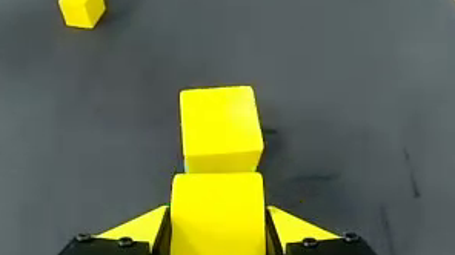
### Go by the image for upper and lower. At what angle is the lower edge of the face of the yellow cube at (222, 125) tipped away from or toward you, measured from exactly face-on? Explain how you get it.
Normal (right, down, forward): (0.04, -0.50, -0.87)
Result: Toward me by 30°.

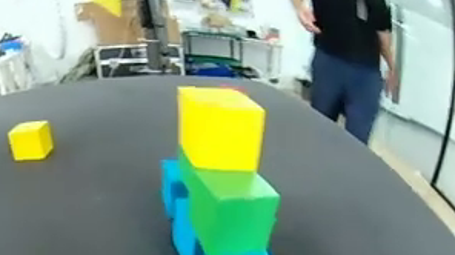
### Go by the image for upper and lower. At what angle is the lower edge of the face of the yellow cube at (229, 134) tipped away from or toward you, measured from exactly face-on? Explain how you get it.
Normal (right, down, forward): (0.28, 0.29, -0.92)
Result: Away from me by 19°.

